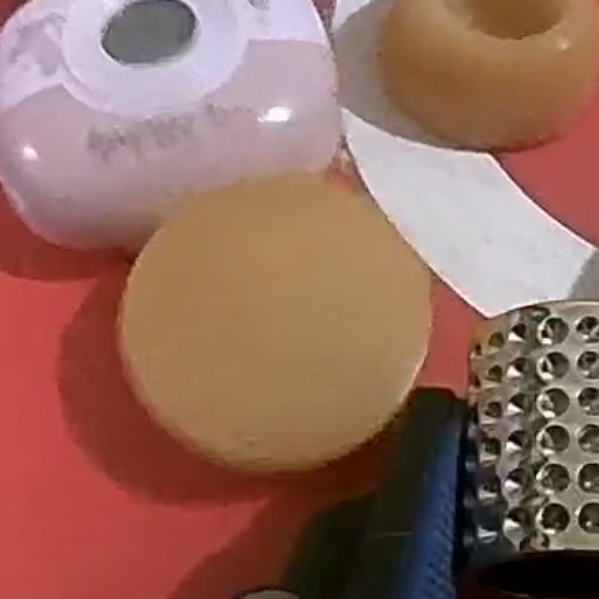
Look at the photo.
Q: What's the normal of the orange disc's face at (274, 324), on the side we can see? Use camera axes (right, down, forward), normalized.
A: x=-0.04, y=-0.39, z=-0.92
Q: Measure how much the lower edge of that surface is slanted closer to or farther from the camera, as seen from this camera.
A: 22° closer to the camera
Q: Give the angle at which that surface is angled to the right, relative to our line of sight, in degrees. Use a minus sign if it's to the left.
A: -4
